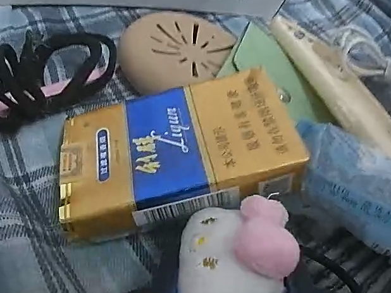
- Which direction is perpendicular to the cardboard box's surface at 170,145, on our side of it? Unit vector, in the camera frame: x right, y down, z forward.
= [-0.13, -0.63, -0.77]
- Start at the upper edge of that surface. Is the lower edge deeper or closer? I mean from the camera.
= closer
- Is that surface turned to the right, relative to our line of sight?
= no
